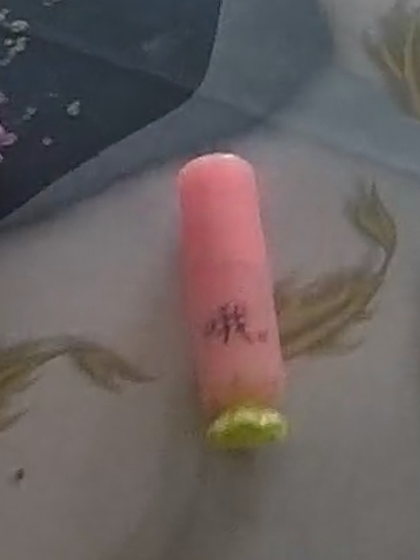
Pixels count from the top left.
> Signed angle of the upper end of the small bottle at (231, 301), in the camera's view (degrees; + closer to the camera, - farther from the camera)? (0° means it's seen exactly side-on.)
-25
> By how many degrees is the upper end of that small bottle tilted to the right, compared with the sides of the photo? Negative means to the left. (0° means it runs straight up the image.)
-8
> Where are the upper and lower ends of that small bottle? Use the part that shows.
(210, 154) and (252, 447)
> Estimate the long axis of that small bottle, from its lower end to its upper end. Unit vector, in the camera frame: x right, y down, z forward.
(-0.12, -0.89, 0.44)
